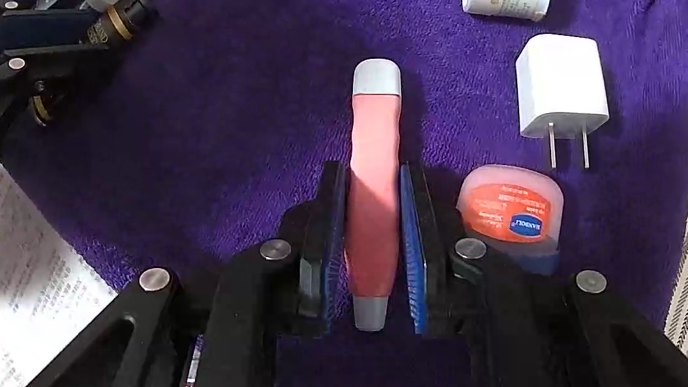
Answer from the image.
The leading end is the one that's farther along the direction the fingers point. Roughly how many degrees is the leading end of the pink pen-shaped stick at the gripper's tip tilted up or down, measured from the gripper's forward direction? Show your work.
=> Ends: upper column 379, row 59; lower column 367, row 330
Axis, lower to upper (right, down, forward): x=0.06, y=-0.99, z=0.14
Fingers: x=0.07, y=-0.53, z=0.84
Result: Up by 50°.
